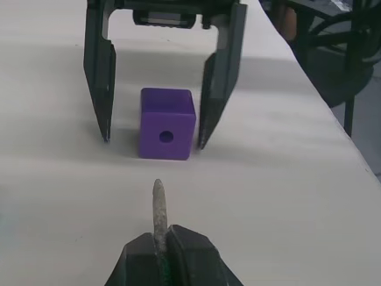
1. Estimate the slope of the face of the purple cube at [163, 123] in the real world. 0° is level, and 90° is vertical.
84°
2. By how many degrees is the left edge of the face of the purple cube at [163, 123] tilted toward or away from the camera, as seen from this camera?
Toward by 2°
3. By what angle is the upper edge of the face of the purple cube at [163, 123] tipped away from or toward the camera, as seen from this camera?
Toward by 24°
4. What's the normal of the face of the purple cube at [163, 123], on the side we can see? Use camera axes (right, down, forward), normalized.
x=0.10, y=0.46, z=-0.88
